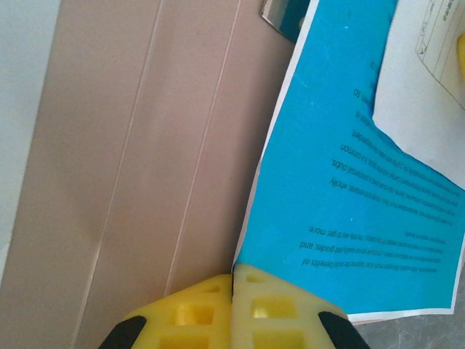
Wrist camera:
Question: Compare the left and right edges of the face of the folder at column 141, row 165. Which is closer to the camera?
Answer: Left.

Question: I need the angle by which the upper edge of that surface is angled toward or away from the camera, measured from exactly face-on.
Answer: Toward by 9 degrees.

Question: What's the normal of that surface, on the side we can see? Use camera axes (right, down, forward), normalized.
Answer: (0.53, 0.18, -0.83)

